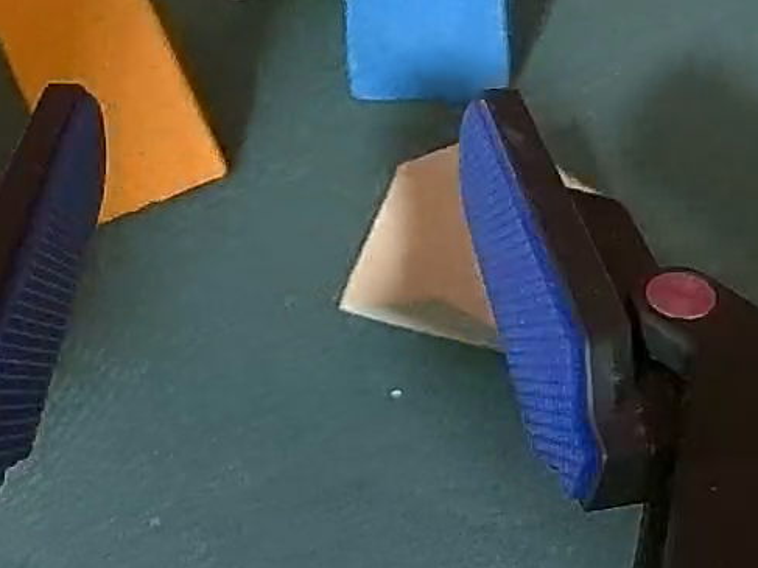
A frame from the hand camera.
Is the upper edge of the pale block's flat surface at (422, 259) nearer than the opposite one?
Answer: No.
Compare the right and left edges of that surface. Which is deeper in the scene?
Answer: The left edge.
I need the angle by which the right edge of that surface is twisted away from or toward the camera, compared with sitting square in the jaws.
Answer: 17 degrees toward the camera.
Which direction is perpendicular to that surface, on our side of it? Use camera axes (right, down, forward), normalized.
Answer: (-0.21, -0.38, -0.90)
